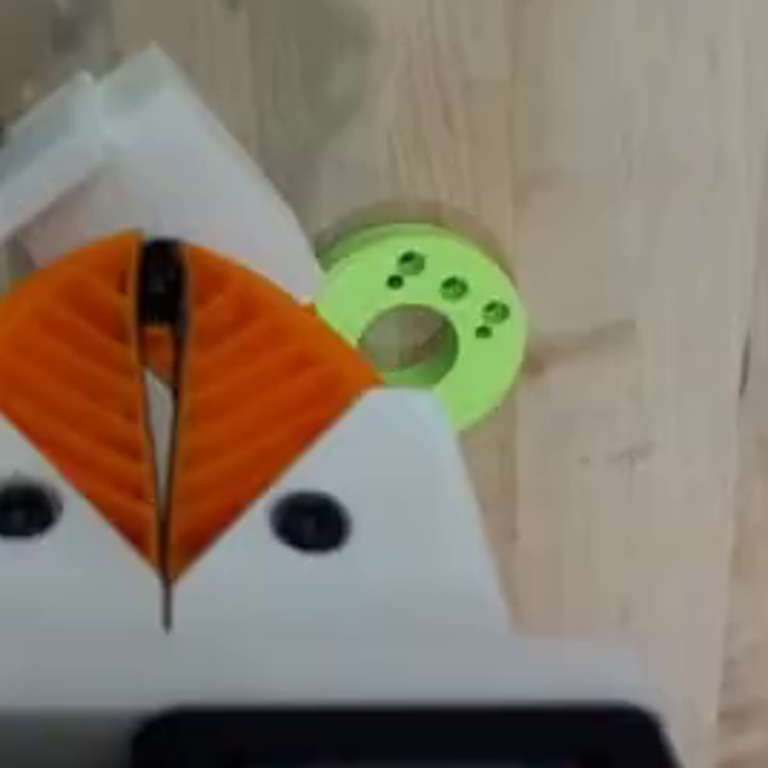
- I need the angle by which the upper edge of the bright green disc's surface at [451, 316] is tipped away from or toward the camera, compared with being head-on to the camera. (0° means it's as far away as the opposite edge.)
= 28° toward
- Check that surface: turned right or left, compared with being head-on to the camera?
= right
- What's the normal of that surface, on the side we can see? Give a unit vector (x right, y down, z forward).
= (0.24, 0.51, -0.83)
